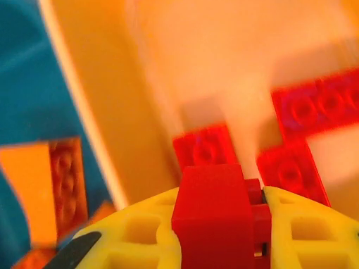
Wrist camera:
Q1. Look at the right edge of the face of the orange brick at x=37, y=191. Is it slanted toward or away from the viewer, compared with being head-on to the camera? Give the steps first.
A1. Normal (right, down, forward): x=-0.30, y=0.13, z=-0.95
Result: Toward.

